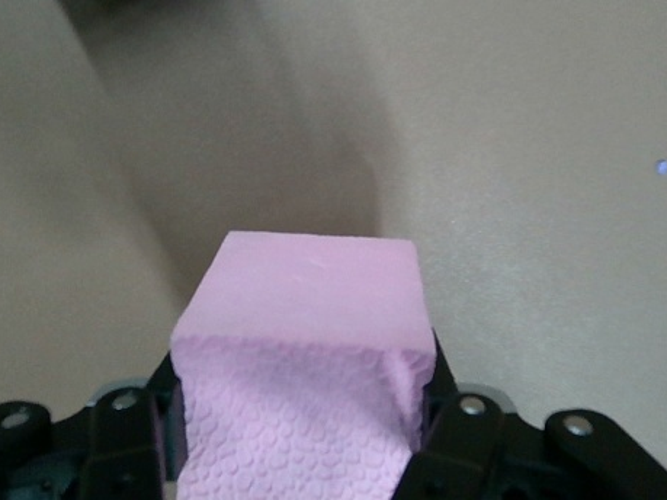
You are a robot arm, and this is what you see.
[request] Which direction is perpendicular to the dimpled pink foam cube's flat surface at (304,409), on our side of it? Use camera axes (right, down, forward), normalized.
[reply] (-0.05, 0.22, -0.97)
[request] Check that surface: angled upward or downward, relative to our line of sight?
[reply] down
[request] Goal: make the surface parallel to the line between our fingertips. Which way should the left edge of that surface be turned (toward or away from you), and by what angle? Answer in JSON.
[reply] {"turn": "toward", "degrees": 1}
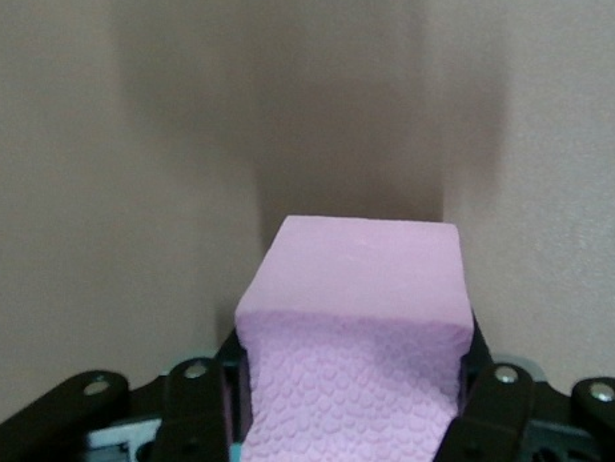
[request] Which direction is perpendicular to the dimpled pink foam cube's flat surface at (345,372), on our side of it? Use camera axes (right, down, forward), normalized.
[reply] (-0.21, 0.32, -0.92)
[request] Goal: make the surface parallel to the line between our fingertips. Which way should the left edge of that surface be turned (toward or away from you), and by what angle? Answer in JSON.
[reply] {"turn": "toward", "degrees": 3}
